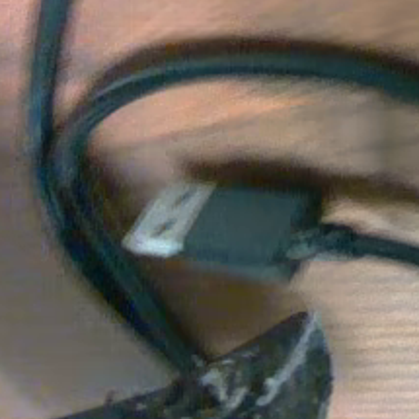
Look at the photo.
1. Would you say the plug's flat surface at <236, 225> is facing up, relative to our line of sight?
yes
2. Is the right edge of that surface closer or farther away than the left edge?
closer
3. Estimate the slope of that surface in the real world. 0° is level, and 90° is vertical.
51 degrees
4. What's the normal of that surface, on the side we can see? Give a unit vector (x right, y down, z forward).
[-0.68, -0.30, -0.67]
